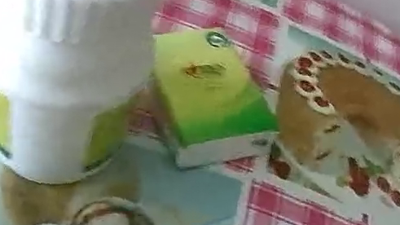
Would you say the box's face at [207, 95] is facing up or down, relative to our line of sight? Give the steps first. Normal (right, down, forward): x=0.25, y=-0.56, z=-0.79
Result: Up.
